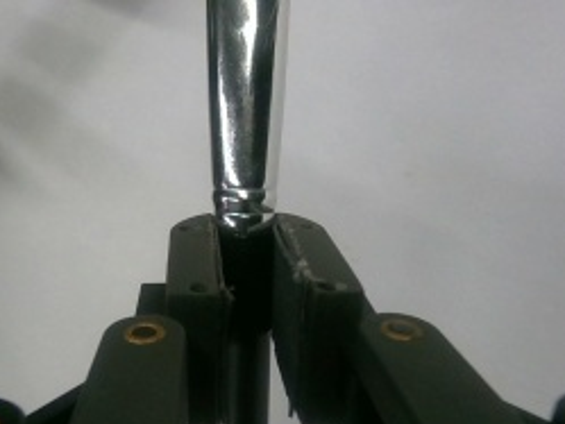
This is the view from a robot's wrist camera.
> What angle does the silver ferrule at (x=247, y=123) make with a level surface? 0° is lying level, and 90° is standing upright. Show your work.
Ends: upper (x=246, y=0); lower (x=247, y=232)
Axis, lower to upper (right, down, forward): [0.00, -0.99, -0.15]
Up: [-0.42, -0.37, -0.83]
Result: 29 degrees
